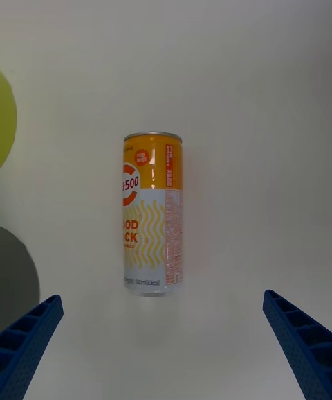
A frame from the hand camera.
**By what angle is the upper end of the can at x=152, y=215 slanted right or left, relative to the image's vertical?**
Left by 1 degree

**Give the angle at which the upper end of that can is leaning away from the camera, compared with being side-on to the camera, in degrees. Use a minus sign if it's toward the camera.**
1

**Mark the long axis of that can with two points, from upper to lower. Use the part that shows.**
x=151, y=132 and x=153, y=296

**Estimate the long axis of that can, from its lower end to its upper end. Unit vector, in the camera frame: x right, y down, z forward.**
x=-0.01, y=-1.00, z=0.08

